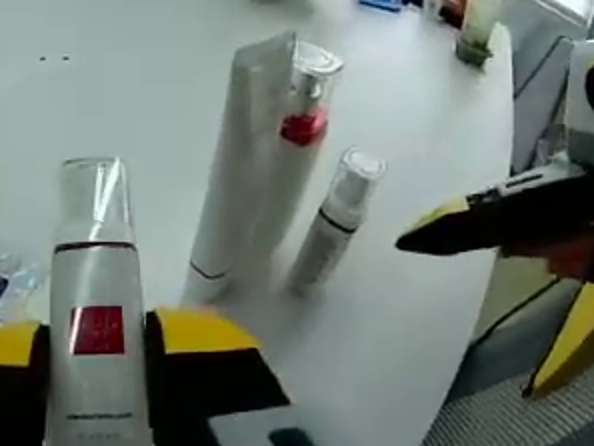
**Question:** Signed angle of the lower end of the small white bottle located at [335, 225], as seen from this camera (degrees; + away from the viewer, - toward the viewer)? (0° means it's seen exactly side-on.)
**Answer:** 38

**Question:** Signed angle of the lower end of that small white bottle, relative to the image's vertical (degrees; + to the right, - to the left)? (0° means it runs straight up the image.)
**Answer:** -28

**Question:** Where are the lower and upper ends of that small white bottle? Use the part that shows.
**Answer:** [296, 292] and [368, 154]

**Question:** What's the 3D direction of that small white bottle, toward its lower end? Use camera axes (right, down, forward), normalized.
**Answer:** x=-0.33, y=0.71, z=0.62

